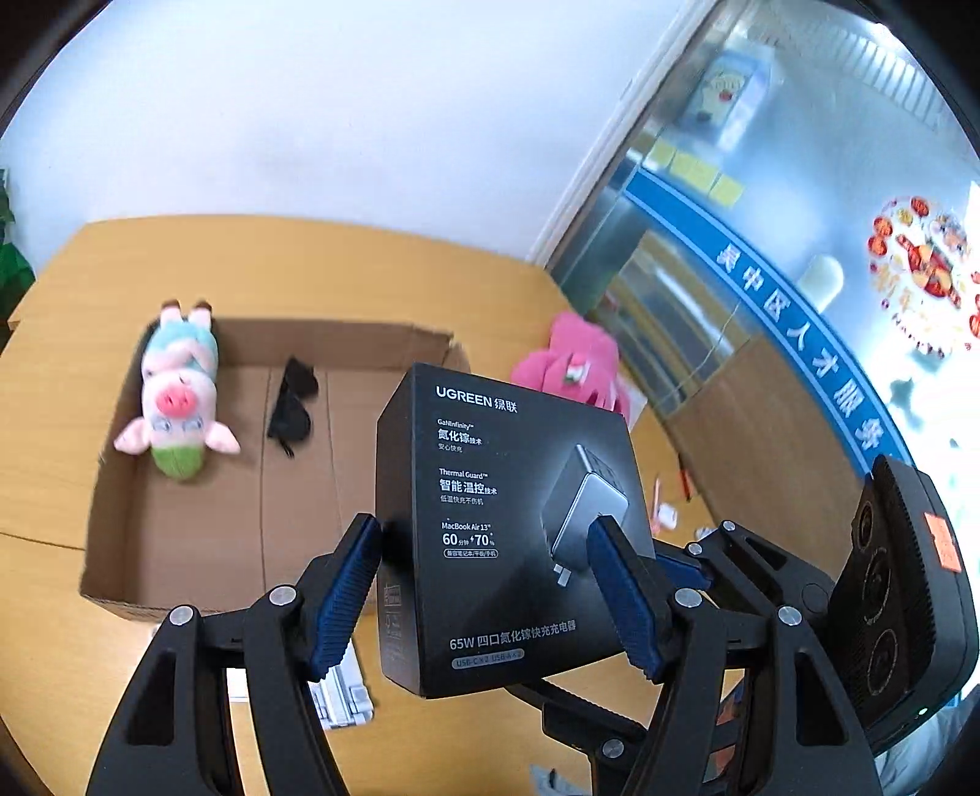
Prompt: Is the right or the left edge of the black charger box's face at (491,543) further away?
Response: the right edge

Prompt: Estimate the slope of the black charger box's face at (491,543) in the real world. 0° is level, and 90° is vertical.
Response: 15 degrees

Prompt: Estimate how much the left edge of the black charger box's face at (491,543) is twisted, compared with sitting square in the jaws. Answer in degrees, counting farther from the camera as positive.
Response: -27

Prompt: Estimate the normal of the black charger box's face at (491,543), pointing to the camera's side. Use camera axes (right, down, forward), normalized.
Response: (0.47, -0.42, -0.78)

